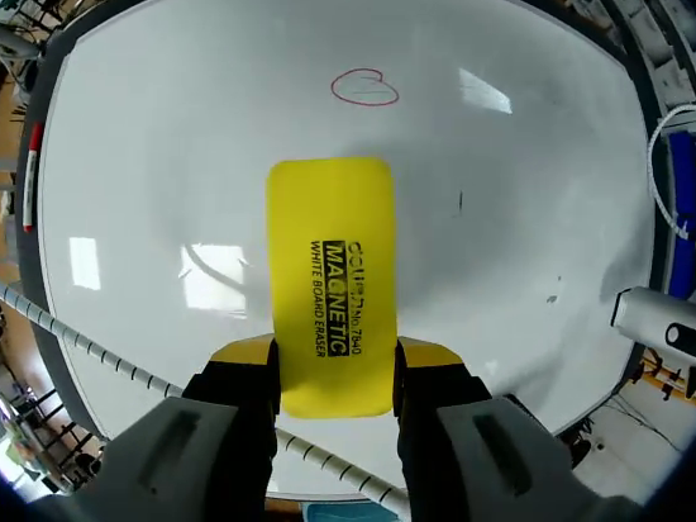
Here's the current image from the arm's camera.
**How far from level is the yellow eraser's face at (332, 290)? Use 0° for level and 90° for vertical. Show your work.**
Normal (right, down, forward): (0.07, 0.06, -1.00)
Up: (0.07, 0.18, -0.98)
Result: 7°

